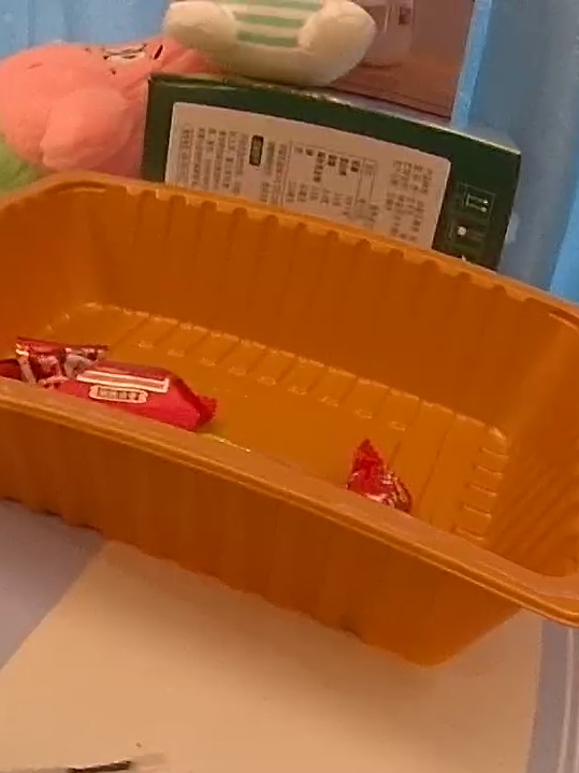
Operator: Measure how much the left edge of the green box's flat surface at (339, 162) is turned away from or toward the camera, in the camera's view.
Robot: 9° away.
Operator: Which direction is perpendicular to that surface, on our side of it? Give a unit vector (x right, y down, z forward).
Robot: x=-0.23, y=0.32, z=-0.92
